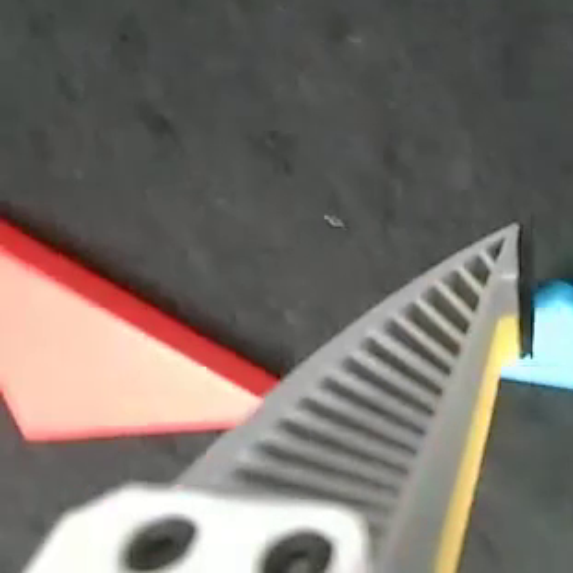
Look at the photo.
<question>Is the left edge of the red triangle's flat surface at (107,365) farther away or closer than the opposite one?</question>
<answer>Farther away</answer>
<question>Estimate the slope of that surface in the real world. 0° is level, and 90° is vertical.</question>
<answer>2°</answer>
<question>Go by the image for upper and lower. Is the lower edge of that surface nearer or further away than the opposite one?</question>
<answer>Further away</answer>
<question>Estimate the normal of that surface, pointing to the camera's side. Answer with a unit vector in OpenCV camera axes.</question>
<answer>[-0.29, 0.60, -0.74]</answer>
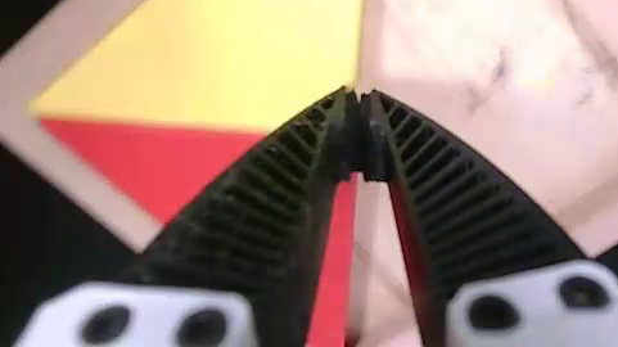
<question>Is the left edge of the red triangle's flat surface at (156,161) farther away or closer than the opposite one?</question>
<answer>Farther away</answer>
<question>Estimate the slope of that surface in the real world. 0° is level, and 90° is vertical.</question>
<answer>3°</answer>
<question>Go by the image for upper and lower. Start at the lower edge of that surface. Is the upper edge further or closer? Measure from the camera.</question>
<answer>Closer</answer>
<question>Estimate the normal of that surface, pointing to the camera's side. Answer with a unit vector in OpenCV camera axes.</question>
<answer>[-0.14, 0.51, -0.85]</answer>
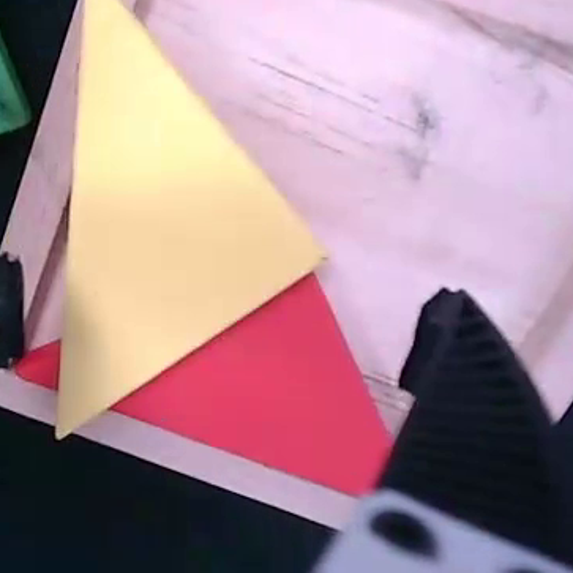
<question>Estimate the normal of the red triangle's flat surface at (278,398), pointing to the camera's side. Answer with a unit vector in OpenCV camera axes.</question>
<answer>[0.13, 0.44, -0.89]</answer>
